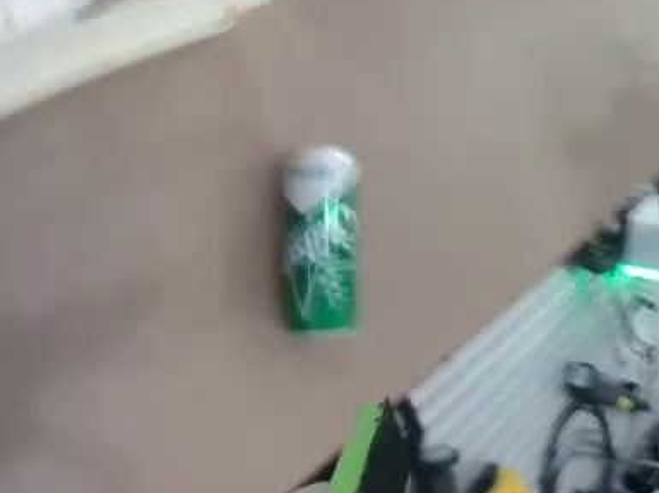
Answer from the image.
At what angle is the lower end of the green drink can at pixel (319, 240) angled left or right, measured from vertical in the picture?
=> 0 degrees
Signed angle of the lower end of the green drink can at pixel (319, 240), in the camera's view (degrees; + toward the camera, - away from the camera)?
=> -3
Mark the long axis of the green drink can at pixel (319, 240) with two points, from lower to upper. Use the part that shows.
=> (321, 333) and (322, 147)
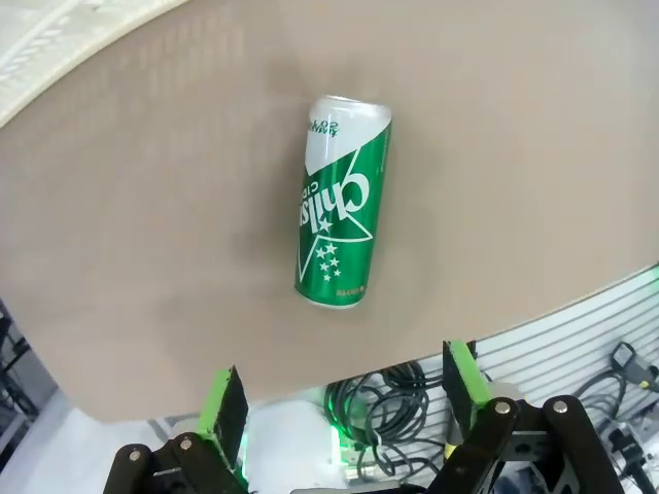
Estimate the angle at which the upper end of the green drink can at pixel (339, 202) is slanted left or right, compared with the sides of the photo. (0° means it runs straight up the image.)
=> 7 degrees right
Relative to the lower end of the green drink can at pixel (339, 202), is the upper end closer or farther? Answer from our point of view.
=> Closer
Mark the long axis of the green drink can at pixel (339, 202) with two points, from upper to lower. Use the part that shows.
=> (352, 98) and (325, 306)
